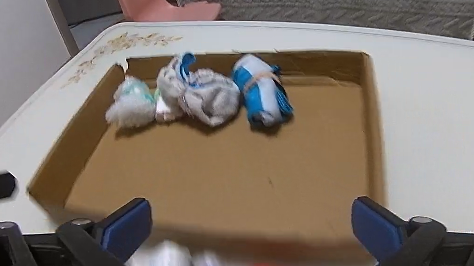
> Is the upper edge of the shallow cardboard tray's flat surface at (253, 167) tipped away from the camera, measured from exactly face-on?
yes
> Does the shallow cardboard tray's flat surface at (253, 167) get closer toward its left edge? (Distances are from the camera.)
no
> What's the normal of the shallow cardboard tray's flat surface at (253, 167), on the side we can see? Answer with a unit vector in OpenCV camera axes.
(-0.19, -0.70, -0.69)
